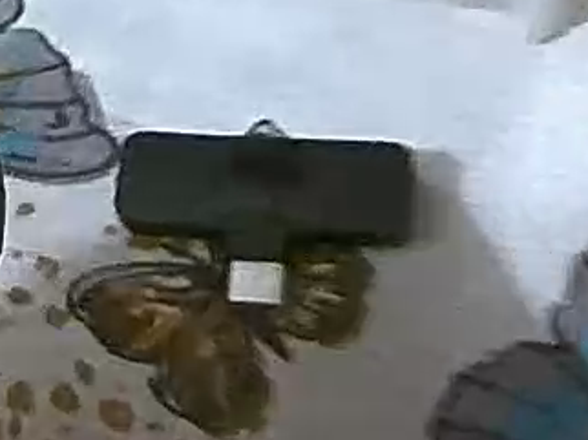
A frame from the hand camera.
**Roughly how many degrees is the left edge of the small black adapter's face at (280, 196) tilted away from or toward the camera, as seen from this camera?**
Away by 5 degrees

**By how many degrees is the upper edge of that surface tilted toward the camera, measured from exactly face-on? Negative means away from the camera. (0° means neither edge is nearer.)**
-20

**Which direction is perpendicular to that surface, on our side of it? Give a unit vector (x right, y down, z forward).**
(-0.07, -0.32, -0.94)

